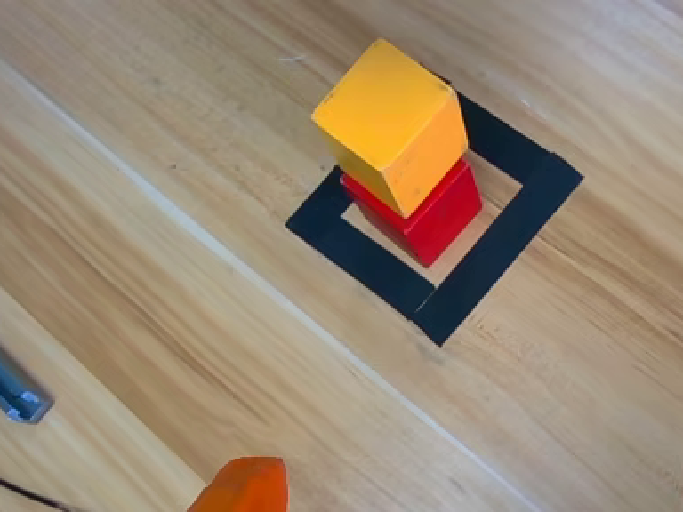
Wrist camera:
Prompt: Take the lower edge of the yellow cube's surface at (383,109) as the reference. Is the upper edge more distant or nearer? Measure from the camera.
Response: More distant.

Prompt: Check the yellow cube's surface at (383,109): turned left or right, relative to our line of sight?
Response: Left.

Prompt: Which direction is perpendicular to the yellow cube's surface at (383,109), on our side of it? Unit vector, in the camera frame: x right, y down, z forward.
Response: [-0.30, -0.37, -0.88]

